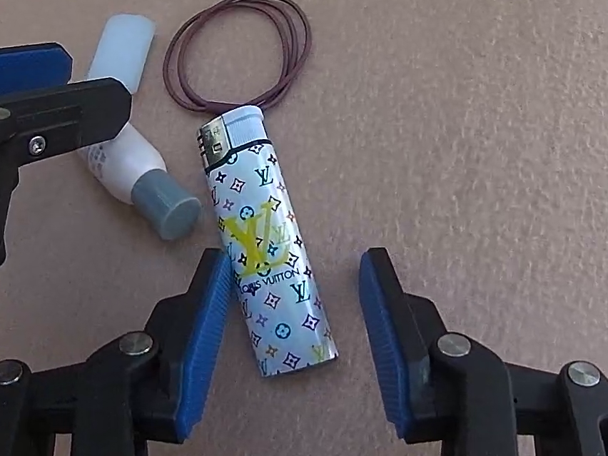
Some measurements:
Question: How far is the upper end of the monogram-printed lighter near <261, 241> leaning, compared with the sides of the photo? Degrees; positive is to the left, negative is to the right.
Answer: 16

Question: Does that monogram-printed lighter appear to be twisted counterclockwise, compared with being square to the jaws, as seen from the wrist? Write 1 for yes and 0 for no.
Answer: 1

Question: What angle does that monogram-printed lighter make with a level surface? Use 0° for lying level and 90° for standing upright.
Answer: 2°

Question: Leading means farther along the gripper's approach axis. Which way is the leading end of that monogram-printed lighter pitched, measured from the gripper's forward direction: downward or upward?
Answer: Up

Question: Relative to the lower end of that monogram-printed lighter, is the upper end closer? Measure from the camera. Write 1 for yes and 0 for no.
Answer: 0

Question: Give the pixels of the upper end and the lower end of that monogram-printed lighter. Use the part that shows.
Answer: <225, 111> and <300, 370>

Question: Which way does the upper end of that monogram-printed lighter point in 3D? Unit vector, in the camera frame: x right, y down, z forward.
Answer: [-0.29, -0.94, 0.17]

